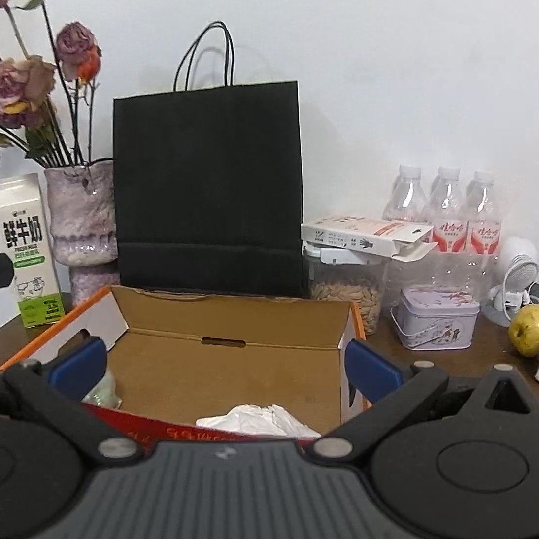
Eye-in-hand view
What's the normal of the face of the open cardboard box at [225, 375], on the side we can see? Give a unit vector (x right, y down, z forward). x=-0.01, y=-0.92, z=-0.38
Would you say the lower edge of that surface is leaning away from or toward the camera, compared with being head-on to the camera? Toward
